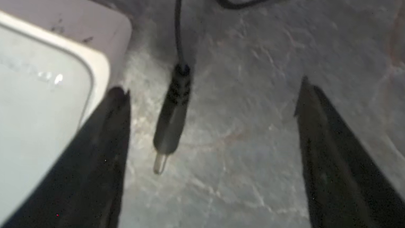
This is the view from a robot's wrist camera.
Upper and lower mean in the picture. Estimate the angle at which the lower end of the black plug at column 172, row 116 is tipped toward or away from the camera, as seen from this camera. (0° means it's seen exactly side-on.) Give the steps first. Ends: lower column 157, row 174; upper column 185, row 64
Axis, upper to lower (right, down, forward): x=-0.24, y=0.73, z=0.64
Result: away by 42°
